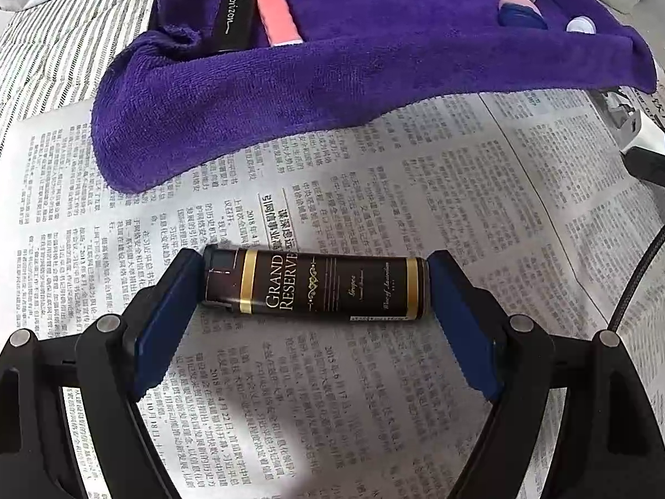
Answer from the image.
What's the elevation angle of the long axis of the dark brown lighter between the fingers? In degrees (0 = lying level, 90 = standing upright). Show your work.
Ends: right (430, 291); left (199, 272)
Axis, left to right (right, down, forward): x=1.00, y=0.07, z=0.04
Up: x=0.07, y=-0.30, z=-0.95
Result: 1 degree
